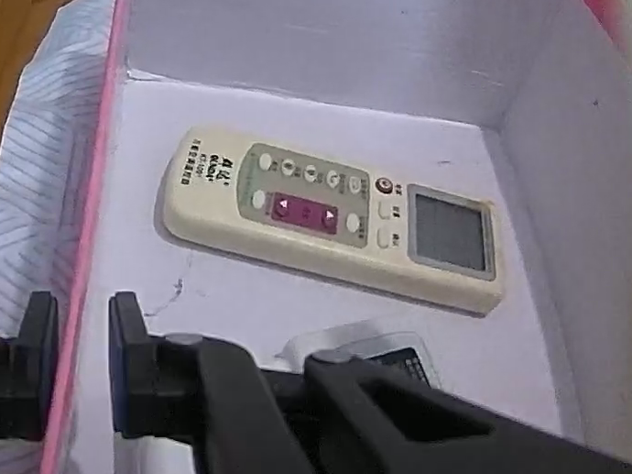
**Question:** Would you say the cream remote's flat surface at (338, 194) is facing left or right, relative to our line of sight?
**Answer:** Right.

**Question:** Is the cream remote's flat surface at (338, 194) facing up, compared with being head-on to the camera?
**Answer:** Yes.

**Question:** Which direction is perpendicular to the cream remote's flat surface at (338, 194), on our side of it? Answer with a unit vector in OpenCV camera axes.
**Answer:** x=0.32, y=-0.56, z=-0.77

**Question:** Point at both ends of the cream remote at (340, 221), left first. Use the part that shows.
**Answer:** (167, 173) and (510, 268)

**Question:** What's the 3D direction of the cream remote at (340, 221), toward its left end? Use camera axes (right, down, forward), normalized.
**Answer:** x=-0.94, y=-0.26, z=-0.20

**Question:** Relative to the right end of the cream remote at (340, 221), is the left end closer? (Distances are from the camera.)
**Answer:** Yes.

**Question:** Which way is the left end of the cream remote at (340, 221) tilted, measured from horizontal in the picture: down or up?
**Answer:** Up.

